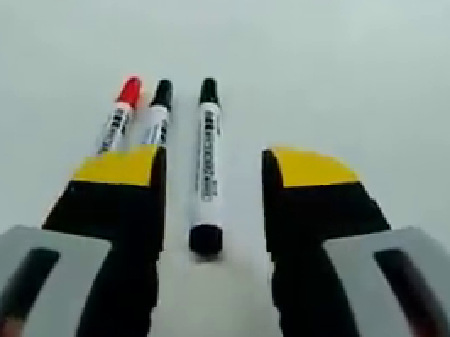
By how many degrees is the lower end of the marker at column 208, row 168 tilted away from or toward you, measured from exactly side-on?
47° toward
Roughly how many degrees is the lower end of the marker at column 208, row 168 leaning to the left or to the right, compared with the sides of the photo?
2° left
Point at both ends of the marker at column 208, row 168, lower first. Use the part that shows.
column 205, row 256 and column 210, row 78
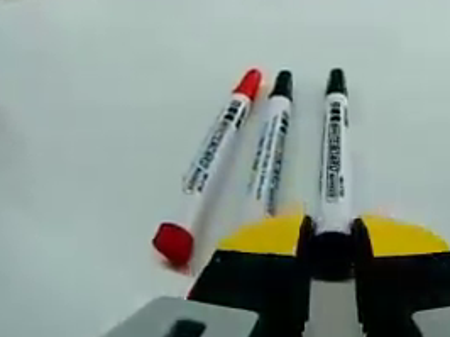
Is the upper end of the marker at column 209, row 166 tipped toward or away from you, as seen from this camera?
Away
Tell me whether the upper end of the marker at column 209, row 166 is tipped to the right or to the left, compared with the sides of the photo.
Right
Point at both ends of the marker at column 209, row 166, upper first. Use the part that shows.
column 255, row 68 and column 168, row 263
